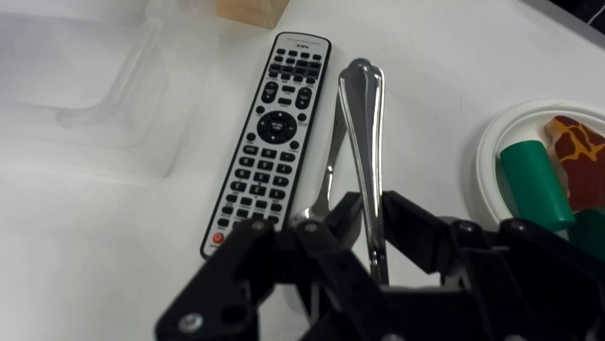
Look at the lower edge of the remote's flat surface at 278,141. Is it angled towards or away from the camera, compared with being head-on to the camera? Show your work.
Normal (right, down, forward): (0.00, -0.44, -0.90)
Result: Towards the camera.
